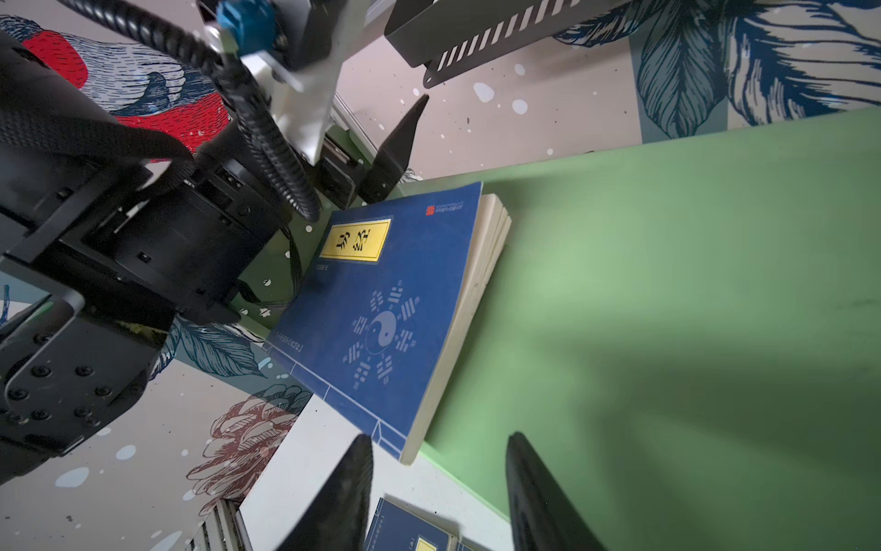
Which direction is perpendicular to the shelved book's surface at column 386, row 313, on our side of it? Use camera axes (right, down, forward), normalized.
[-0.61, -0.42, -0.67]
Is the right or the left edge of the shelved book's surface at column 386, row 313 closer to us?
Right.
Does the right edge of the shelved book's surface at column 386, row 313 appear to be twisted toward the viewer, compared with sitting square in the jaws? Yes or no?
Yes.
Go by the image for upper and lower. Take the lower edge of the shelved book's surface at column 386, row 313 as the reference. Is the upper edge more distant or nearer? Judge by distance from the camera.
More distant.
